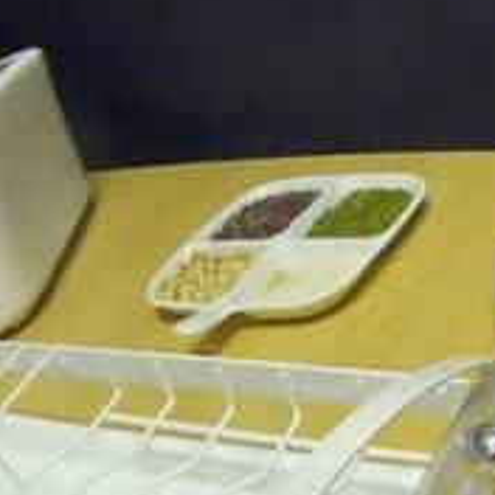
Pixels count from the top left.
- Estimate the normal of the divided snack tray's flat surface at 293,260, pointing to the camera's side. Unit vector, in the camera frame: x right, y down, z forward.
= x=-0.31, y=-0.86, z=-0.41
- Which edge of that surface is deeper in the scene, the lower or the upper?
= upper
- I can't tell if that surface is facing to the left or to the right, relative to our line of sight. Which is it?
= left
